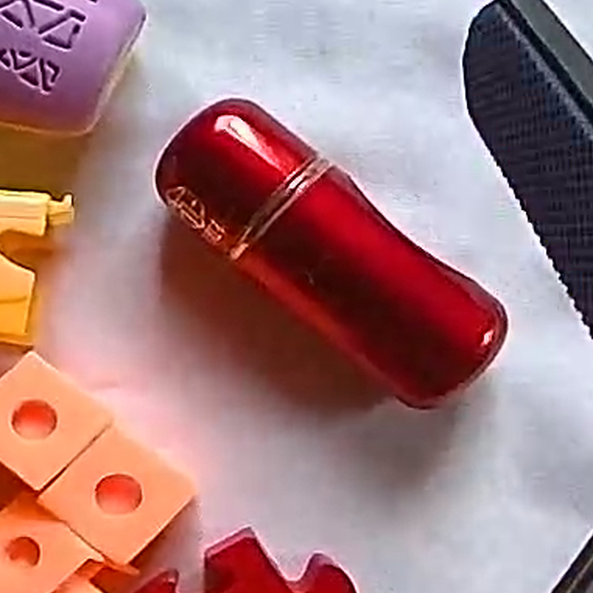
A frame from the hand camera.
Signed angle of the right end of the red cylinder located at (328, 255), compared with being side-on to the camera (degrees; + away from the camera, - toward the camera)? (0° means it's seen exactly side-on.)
0
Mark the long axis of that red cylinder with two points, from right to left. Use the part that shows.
(475, 377) and (183, 126)
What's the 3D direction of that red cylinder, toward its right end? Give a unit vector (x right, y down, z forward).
(0.73, 0.68, 0.01)
